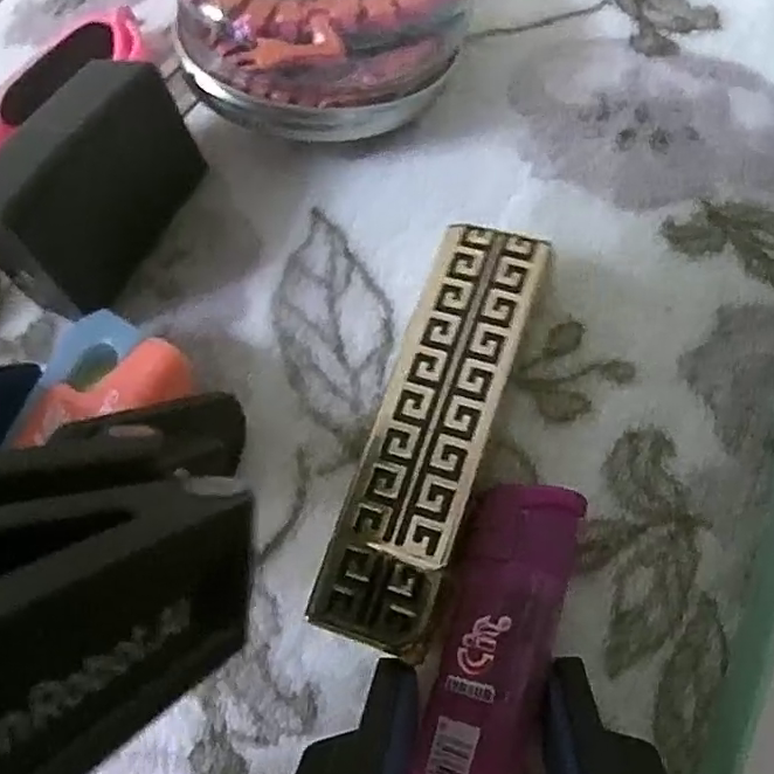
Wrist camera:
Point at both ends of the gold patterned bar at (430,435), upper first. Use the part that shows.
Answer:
(495,225) and (368,646)
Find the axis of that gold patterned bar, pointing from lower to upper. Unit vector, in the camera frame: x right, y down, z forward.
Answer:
(0.29, -0.91, 0.28)
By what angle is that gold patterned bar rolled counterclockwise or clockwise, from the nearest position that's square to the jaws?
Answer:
17 degrees CW.
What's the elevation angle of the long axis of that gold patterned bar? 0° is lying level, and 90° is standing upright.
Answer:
0 degrees.
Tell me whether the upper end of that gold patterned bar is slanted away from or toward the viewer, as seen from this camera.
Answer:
Away.
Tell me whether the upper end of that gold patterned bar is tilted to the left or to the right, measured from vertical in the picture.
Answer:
Right.
